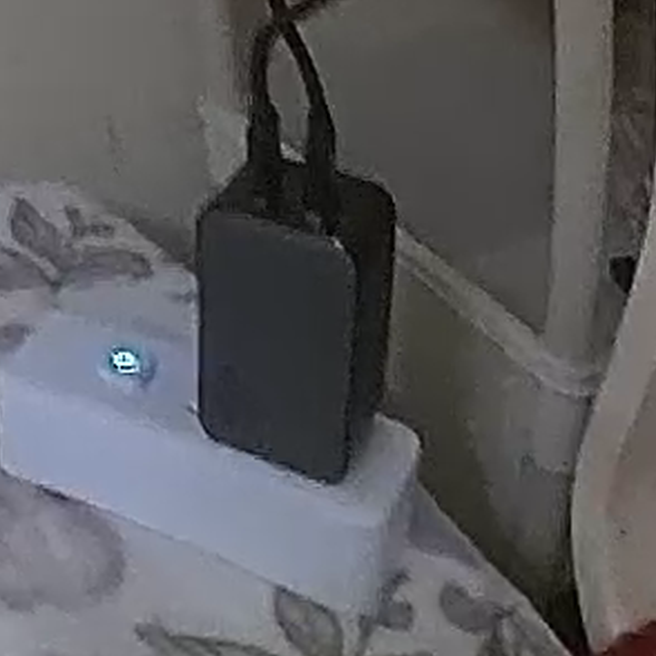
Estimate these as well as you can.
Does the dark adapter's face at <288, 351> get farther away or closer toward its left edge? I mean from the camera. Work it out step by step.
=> Normal (right, down, forward): x=-0.22, y=0.50, z=-0.84
Result: farther away
